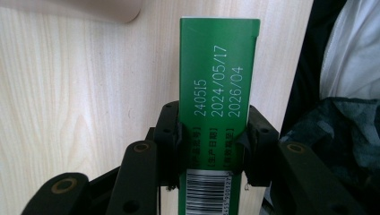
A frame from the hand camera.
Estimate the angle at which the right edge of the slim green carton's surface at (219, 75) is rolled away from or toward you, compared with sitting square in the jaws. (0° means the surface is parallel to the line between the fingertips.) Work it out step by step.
Normal (right, down, forward): (-0.05, 0.26, -0.97)
Line between the fingertips: (1.00, 0.00, 0.00)
Result: Toward me by 3 degrees.

